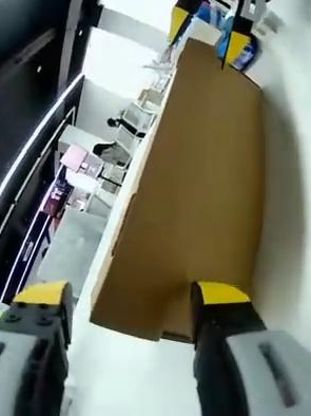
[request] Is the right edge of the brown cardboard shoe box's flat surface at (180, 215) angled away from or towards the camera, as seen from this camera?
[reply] Away.
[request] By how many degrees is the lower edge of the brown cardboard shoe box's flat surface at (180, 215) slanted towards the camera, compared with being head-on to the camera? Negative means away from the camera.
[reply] 14
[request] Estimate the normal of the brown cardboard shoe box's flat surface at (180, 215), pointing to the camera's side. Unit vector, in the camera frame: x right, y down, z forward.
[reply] (0.42, -0.23, -0.88)
